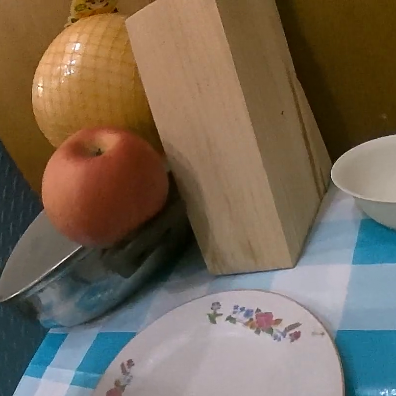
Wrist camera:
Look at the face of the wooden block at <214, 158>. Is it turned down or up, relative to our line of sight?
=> Down.
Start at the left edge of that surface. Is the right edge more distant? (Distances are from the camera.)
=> No.
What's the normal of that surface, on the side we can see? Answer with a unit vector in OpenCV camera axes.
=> x=-0.50, y=0.33, z=-0.80
